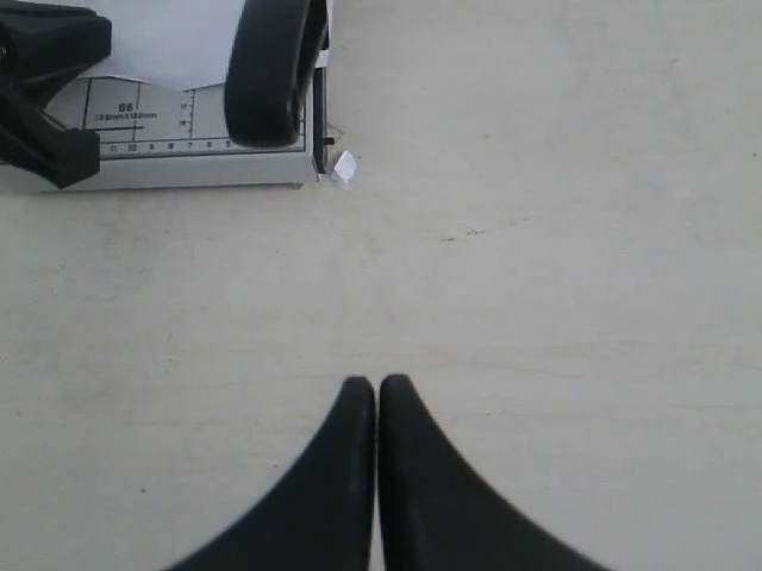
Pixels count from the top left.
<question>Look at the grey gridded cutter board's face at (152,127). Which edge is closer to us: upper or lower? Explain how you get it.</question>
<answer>Normal (right, down, forward): [-0.03, -0.25, -0.97]
Result: The lower edge.</answer>
